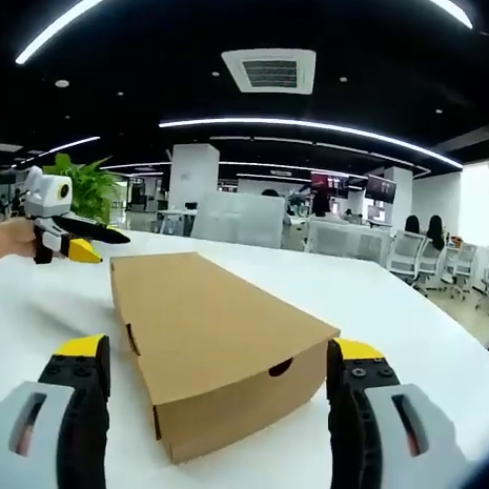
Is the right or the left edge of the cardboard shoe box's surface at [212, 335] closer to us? The left edge.
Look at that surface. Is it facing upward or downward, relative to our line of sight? Upward.
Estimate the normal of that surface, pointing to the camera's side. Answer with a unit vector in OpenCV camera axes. [0.10, -0.98, -0.16]
